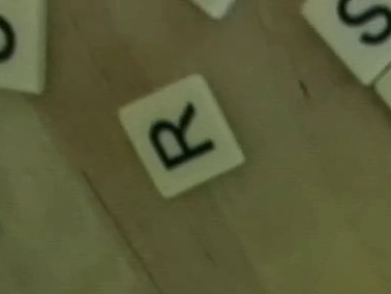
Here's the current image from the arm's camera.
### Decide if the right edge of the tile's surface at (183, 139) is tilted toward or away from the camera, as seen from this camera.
toward

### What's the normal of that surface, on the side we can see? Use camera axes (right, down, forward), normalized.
(-0.31, -0.02, -0.95)

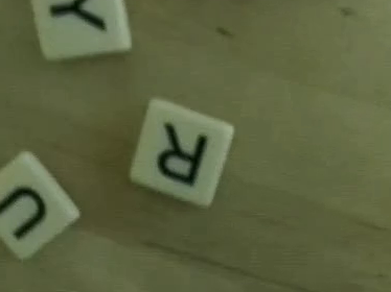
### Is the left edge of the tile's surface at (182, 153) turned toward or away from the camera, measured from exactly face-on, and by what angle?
13 degrees away

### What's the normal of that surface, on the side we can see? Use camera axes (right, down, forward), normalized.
(-0.21, 0.12, -0.97)

